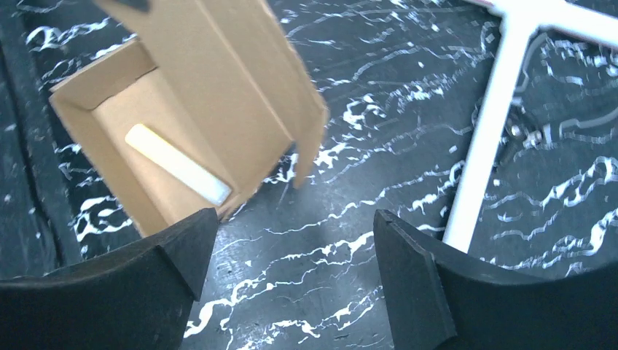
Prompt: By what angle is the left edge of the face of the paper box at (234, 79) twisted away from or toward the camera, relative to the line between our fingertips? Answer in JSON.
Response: {"direction": "away", "degrees": 41}

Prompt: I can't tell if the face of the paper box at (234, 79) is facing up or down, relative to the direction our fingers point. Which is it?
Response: Up.

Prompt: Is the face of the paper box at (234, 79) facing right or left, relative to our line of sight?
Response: Left.

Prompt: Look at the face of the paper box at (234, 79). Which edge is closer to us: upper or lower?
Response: Upper.

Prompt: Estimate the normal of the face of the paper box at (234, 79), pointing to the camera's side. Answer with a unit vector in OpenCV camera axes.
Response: x=-0.64, y=0.40, z=-0.66

